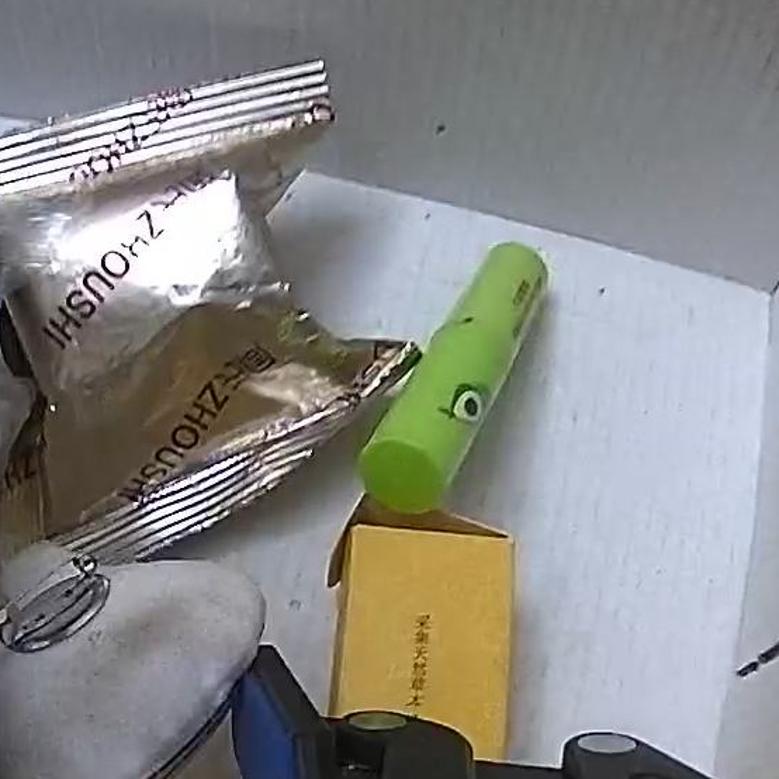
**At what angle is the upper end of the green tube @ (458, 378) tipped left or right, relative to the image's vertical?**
30° right

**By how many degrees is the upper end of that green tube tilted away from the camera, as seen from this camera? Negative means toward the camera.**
42

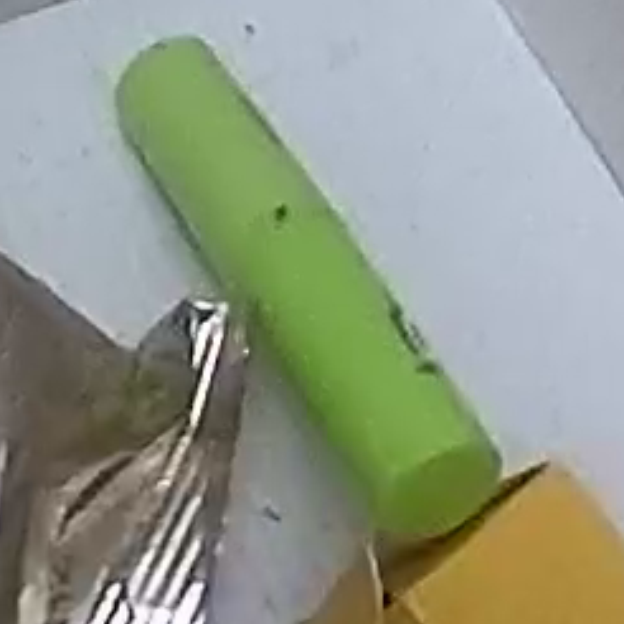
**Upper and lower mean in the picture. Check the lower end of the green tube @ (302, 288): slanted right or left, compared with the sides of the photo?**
right

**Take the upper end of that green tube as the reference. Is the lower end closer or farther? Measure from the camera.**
closer

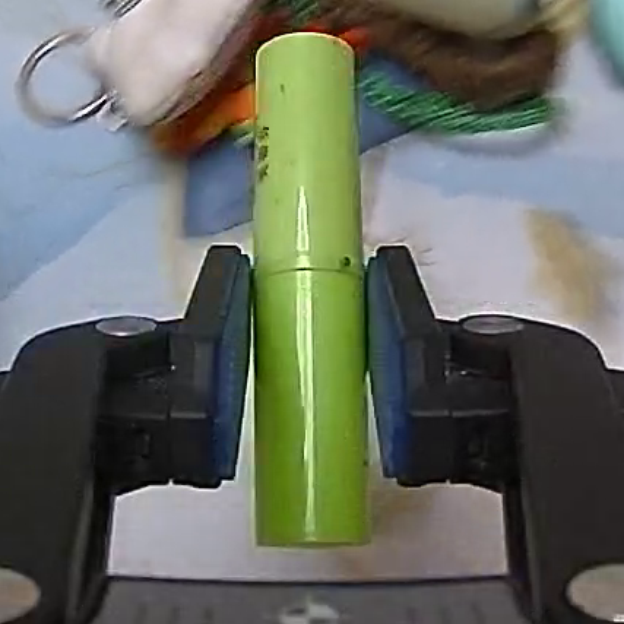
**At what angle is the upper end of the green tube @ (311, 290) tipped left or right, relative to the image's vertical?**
1° left

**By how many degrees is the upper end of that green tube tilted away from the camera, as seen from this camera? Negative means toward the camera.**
16

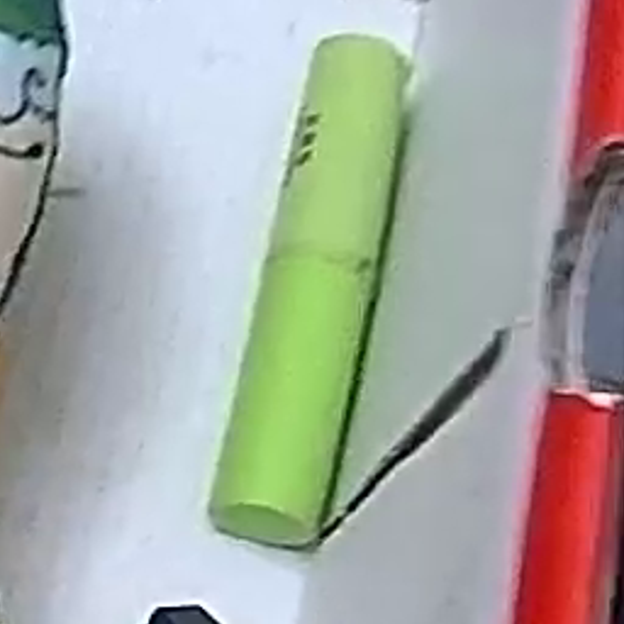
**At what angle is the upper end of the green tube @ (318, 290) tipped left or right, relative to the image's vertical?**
11° right

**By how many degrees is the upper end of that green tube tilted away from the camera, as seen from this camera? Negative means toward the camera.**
24

